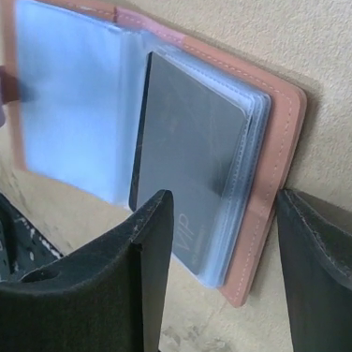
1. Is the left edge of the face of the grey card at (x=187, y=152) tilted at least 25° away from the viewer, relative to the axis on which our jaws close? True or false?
True
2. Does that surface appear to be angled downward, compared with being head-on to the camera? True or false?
True
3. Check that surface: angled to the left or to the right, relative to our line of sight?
To the left
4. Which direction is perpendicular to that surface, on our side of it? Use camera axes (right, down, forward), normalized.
[-0.75, 0.28, -0.60]
